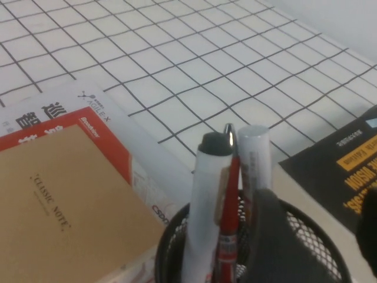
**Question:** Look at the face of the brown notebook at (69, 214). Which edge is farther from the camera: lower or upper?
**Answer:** Upper.

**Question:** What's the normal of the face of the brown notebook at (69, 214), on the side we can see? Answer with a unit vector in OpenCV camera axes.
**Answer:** x=0.11, y=-0.73, z=-0.67

